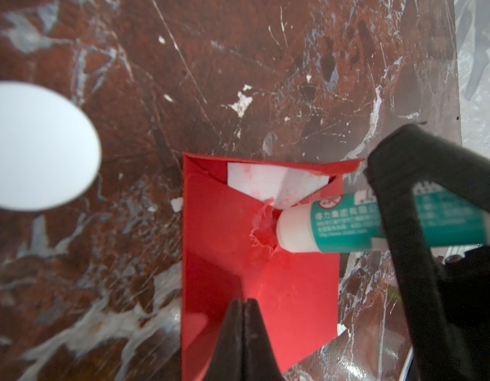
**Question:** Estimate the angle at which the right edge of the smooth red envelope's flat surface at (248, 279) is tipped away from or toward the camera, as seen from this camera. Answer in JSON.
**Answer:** {"direction": "away", "degrees": 39}

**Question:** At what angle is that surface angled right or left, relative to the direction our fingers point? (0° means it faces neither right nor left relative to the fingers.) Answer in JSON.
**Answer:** {"direction": "right", "degrees": 37}

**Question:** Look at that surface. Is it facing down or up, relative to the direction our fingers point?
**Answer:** Up

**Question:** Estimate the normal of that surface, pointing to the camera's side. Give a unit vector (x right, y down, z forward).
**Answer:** [0.58, 0.05, -0.81]

